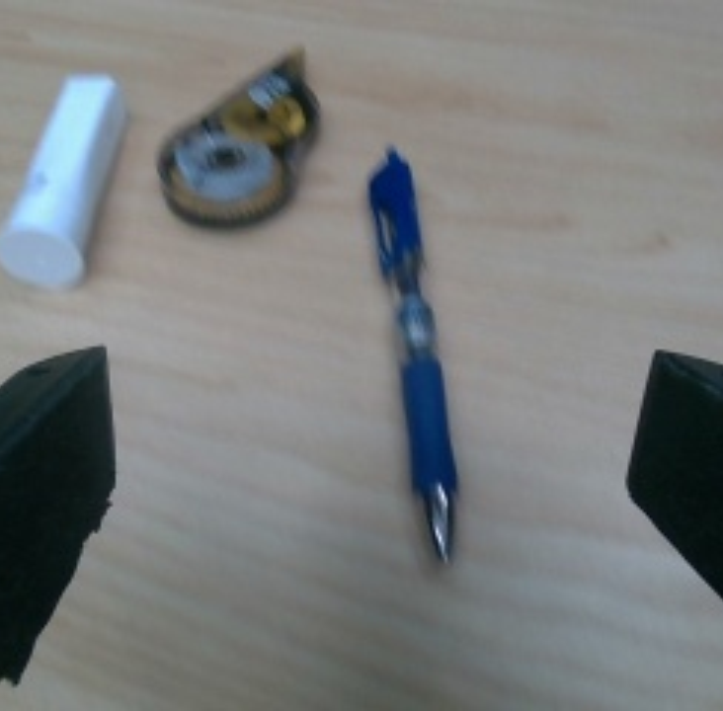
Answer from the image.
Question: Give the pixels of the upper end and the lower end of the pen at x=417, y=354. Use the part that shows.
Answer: x=383, y=151 and x=450, y=560

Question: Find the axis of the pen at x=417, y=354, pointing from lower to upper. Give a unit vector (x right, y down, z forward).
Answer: (-0.08, -0.80, 0.59)

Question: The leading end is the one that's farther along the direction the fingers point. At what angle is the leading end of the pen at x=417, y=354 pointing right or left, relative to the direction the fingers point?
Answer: Left by 2°

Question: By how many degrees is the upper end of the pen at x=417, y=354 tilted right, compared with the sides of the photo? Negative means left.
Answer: -9

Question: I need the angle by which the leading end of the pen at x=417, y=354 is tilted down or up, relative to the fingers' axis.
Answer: Up by 36°

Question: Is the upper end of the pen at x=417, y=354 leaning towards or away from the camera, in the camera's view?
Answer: Away from the camera

